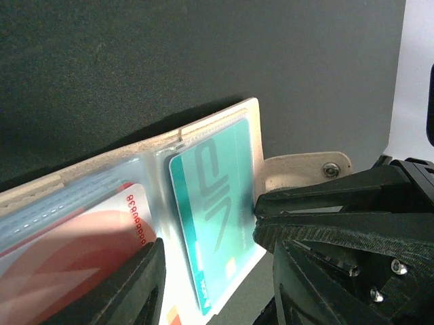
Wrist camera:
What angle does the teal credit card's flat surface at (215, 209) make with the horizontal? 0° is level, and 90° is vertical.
3°
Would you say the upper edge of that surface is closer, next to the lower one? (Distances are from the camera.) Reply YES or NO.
YES
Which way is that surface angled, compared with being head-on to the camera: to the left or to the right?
to the right
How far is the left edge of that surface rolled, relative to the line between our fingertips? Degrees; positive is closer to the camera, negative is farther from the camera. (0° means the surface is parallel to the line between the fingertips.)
52
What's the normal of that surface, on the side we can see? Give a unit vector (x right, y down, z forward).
x=0.78, y=0.15, z=-0.60
